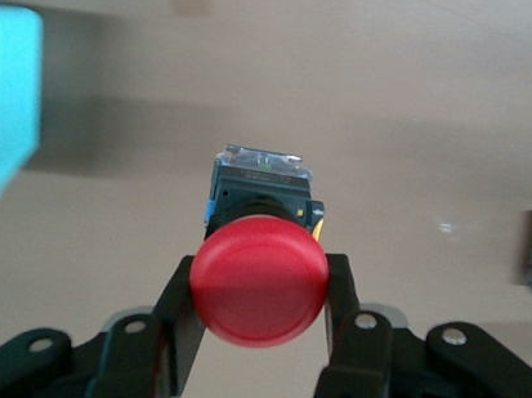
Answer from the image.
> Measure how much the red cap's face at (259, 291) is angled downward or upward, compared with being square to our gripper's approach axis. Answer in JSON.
{"direction": "down", "degrees": 3}
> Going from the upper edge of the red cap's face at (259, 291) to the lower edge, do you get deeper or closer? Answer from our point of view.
deeper
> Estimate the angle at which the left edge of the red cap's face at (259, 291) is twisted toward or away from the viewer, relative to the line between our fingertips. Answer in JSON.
{"direction": "toward", "degrees": 4}
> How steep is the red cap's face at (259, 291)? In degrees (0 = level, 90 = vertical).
5°
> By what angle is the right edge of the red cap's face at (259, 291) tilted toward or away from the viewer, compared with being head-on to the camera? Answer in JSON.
{"direction": "away", "degrees": 1}
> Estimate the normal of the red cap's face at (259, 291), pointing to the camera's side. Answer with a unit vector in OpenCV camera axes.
x=0.02, y=0.34, z=-0.94
